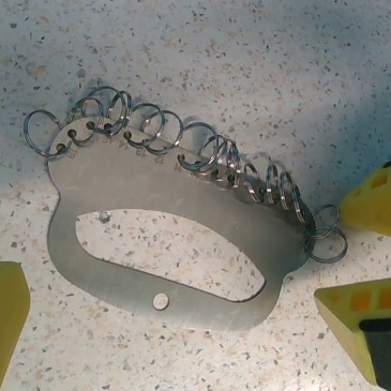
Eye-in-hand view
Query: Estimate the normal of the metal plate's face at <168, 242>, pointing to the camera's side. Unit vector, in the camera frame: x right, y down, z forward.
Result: x=0.32, y=-0.07, z=-0.95
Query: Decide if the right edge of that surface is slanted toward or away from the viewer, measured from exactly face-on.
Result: away
